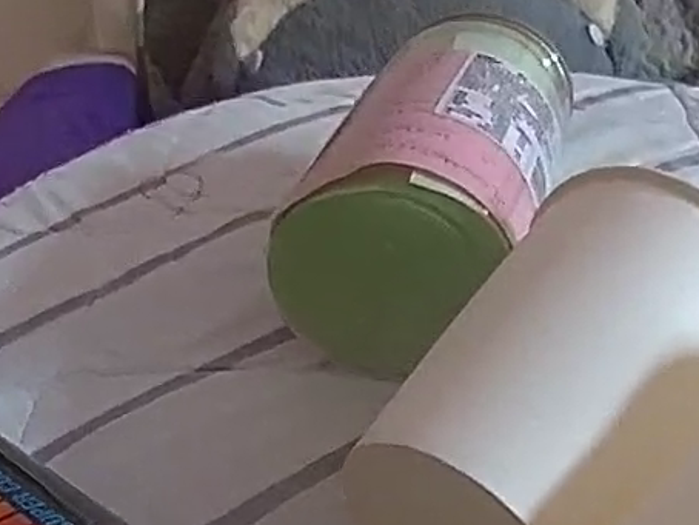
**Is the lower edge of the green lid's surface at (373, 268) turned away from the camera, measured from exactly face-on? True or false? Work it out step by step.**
Normal (right, down, forward): [-0.32, 0.48, -0.82]
Result: True.

